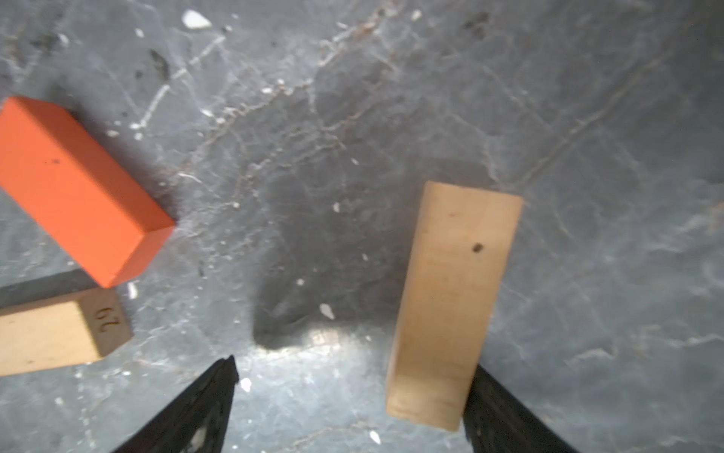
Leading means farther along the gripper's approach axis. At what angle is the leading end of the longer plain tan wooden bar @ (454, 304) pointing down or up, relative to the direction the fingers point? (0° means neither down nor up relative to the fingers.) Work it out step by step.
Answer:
Ends: upper (487, 189); lower (416, 432)
Axis, lower to upper (right, down, forward): (0.21, -0.96, -0.18)
Fingers: (-0.07, -0.45, 0.89)
Result: 75° up
